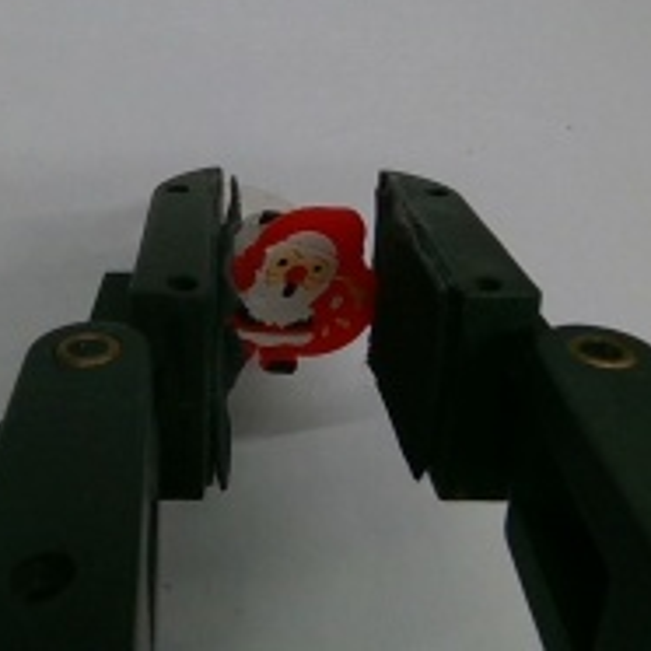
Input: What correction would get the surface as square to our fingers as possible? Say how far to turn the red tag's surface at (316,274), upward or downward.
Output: Turn it down by 5 degrees.
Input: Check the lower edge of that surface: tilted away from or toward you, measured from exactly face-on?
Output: Away.
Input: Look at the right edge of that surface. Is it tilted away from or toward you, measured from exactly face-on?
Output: Away.
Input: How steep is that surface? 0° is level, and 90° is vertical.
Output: 43 degrees.
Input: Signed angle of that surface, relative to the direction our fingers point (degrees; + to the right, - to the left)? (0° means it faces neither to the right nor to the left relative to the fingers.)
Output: 6
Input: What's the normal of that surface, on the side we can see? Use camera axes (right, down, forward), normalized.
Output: x=0.20, y=0.35, z=-0.92
